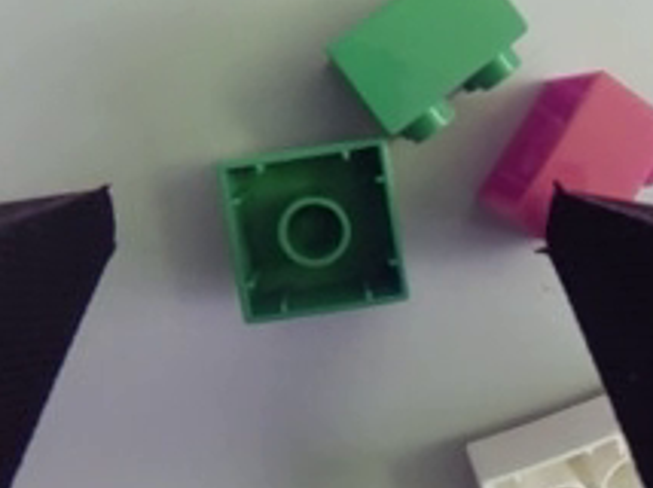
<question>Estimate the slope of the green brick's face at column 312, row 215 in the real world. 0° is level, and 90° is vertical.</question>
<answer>1°.</answer>
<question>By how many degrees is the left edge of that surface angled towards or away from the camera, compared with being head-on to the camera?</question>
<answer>Away from the camera by 3°.</answer>
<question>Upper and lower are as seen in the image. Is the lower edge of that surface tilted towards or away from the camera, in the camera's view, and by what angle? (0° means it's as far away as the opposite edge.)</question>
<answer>Away from the camera by 9°.</answer>
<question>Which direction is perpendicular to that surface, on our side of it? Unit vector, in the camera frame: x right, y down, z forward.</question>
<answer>x=-0.03, y=0.21, z=-0.98</answer>
